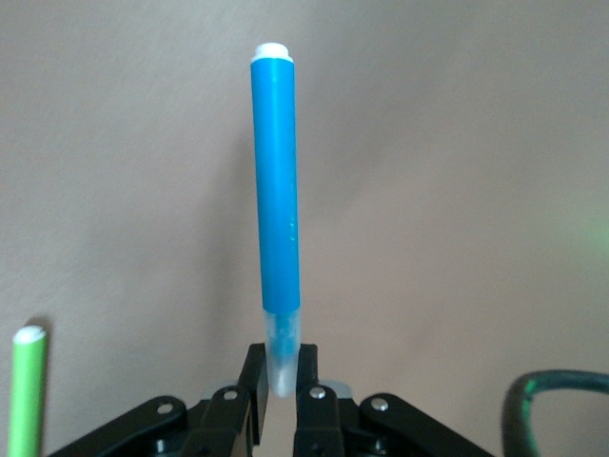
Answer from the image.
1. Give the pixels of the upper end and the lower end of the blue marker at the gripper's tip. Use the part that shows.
[272, 43] and [284, 396]
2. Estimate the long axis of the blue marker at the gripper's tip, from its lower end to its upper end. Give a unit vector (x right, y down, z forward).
(-0.02, -0.97, -0.25)
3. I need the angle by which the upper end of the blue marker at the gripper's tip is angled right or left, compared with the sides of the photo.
Left by 2 degrees
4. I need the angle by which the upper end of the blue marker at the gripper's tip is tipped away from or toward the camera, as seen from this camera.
Toward by 16 degrees
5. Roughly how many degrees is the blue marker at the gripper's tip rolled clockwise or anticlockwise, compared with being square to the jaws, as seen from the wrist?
0 degrees
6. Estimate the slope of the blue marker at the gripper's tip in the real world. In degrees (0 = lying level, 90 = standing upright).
1 degree
